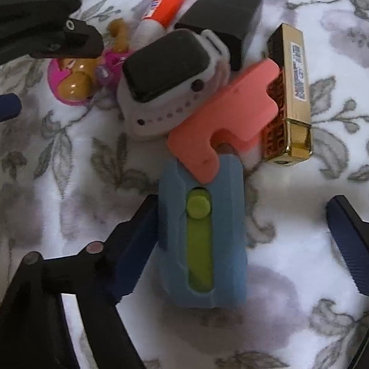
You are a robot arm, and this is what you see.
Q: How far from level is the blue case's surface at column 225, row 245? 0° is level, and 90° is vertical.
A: 8 degrees
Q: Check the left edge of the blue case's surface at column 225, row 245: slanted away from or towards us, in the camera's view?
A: away
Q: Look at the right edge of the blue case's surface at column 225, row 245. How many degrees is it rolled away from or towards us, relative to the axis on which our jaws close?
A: towards by 7 degrees
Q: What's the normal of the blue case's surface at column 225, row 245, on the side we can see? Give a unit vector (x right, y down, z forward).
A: (-0.35, -0.10, -0.93)
